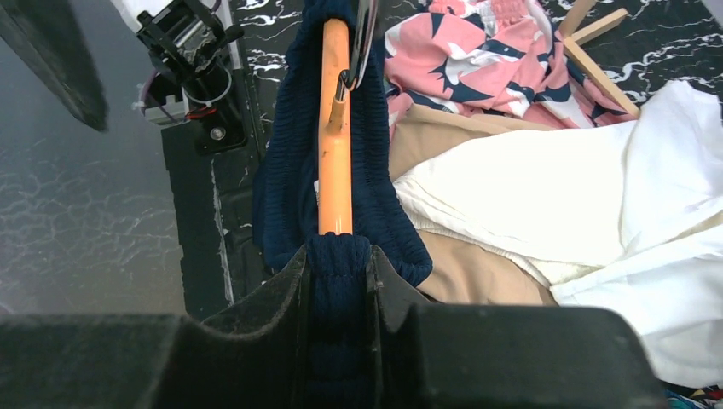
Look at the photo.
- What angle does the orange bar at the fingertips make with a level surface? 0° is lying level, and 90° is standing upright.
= 7 deg
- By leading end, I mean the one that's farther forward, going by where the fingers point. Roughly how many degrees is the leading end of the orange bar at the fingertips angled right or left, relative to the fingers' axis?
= Left by 2 deg
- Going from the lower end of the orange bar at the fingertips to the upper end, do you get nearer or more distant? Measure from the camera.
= More distant
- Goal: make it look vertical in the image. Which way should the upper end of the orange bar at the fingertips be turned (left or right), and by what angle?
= Turn it right by 1 deg
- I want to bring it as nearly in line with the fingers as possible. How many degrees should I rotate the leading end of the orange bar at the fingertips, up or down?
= Turn it down by 15 deg
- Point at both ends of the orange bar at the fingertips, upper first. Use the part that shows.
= x=331, y=19 and x=336, y=233
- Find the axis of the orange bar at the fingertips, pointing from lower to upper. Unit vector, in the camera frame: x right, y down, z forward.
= [-0.05, -0.90, 0.43]
